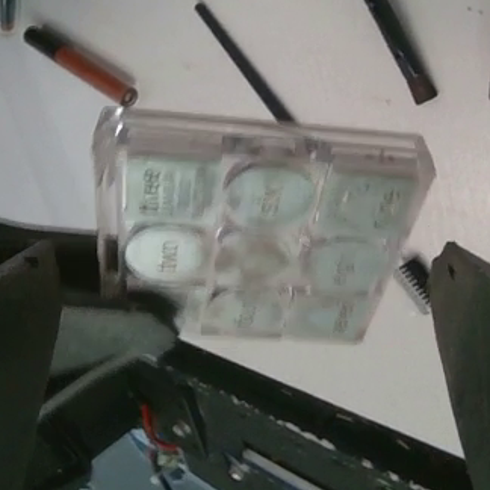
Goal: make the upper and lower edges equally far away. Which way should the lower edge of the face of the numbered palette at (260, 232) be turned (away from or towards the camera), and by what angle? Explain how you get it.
Normal (right, down, forward): [0.04, 0.65, -0.76]
Result: Turn it towards the camera by 40°.
